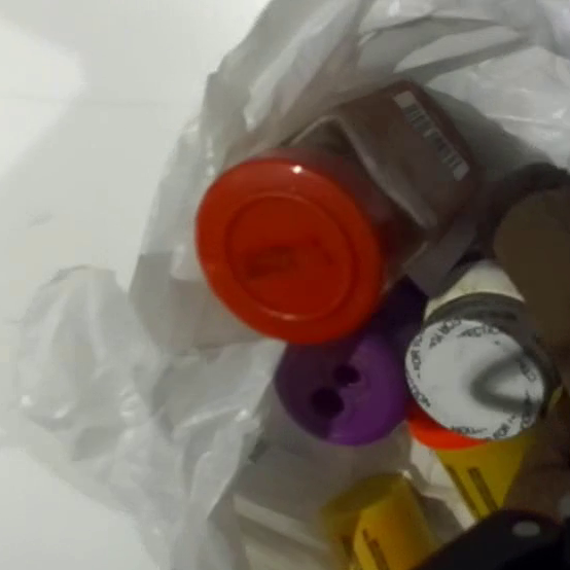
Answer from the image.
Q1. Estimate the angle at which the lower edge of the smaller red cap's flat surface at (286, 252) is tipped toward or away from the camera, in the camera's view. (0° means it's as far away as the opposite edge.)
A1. Away by 22°.

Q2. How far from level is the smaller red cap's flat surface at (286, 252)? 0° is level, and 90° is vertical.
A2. 2°.

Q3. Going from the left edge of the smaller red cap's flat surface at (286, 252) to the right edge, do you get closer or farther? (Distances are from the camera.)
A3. Closer.

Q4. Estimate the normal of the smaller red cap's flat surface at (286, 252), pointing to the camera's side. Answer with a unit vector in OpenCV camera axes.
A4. (-0.38, 0.39, -0.84)

